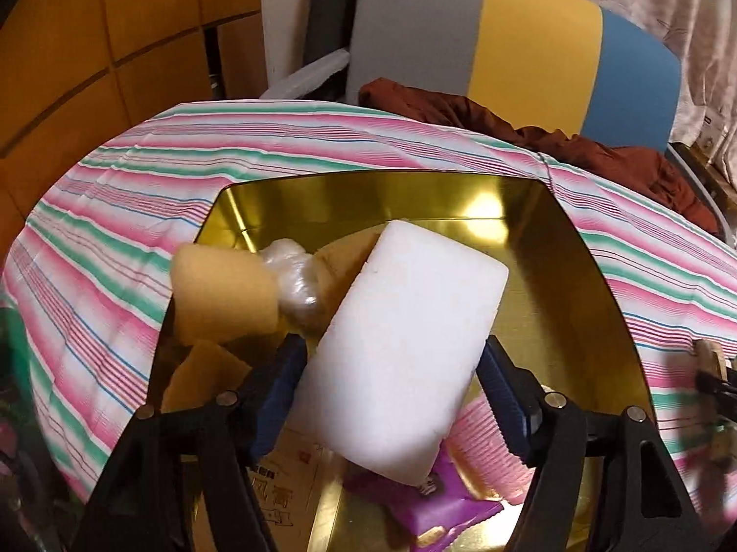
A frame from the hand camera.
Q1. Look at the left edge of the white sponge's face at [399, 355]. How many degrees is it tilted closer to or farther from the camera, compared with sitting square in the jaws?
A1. 2° closer to the camera

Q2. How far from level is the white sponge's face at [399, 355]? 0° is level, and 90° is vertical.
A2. 8°

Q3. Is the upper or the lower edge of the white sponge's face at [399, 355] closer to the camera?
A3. The lower edge

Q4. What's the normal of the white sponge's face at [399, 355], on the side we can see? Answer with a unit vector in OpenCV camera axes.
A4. x=-0.02, y=-0.47, z=-0.88

